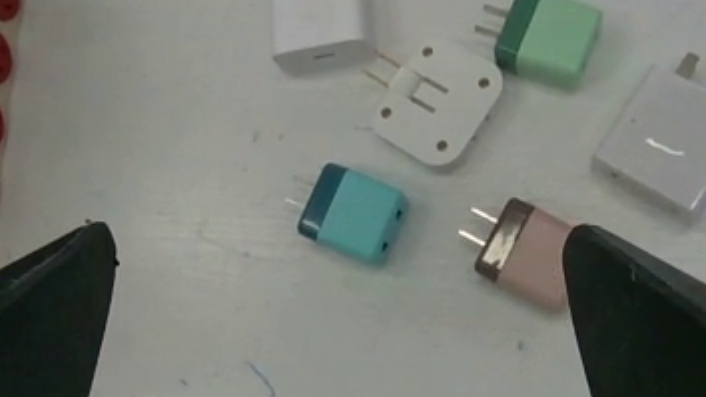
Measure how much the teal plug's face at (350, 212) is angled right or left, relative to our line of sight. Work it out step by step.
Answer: Normal (right, down, forward): x=-0.23, y=-0.22, z=-0.95
Result: left by 14 degrees
